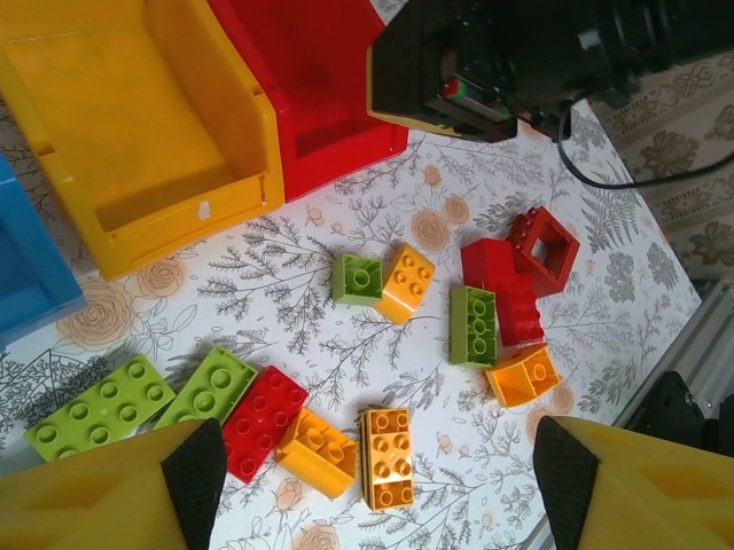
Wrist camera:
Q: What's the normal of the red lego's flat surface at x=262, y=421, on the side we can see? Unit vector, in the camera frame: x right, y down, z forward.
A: [0.46, -0.27, -0.85]
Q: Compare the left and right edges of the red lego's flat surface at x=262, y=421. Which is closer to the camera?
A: left
